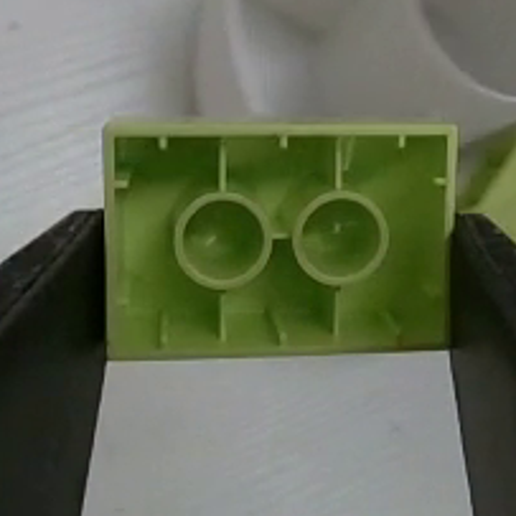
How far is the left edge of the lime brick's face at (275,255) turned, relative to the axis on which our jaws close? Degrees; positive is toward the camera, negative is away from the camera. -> 7
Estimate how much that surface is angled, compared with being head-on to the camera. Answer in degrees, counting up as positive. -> -5
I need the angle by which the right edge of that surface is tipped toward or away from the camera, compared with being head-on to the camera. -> Away by 5 deg.
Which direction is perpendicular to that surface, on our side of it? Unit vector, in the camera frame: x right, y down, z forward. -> x=0.06, y=0.08, z=-0.99
